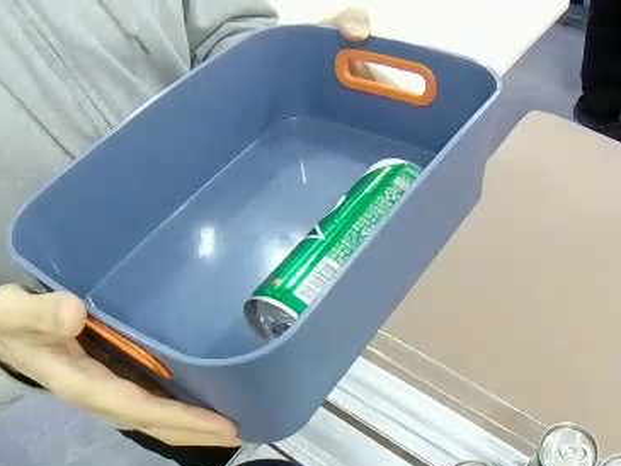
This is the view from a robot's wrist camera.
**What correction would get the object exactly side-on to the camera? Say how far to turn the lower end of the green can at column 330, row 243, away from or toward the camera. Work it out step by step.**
Ends: lower column 255, row 332; upper column 406, row 155
Axis, upper to lower (right, down, forward): x=-0.56, y=0.64, z=-0.52
Result: Turn it 33° away from the camera.

